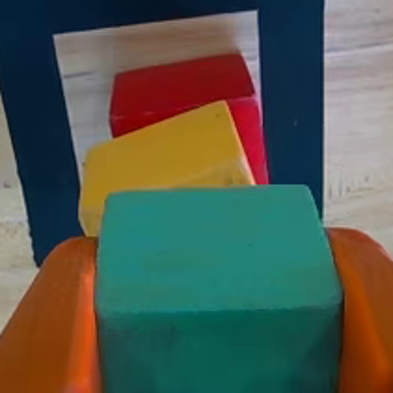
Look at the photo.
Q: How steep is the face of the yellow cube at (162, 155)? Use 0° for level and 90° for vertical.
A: 83 degrees
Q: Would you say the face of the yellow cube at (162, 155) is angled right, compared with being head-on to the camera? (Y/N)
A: N
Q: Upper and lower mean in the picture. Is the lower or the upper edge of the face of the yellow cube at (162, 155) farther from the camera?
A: upper
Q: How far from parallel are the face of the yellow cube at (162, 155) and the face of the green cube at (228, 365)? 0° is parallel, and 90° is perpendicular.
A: 81 degrees
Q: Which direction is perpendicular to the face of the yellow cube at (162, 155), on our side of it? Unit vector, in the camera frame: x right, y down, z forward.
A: (-0.33, -0.77, -0.55)
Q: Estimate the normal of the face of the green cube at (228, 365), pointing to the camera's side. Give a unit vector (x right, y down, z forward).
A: (0.03, 0.43, -0.90)
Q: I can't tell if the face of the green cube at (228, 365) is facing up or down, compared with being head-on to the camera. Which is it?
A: down
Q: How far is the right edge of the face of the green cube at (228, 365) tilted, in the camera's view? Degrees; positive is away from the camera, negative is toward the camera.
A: 5
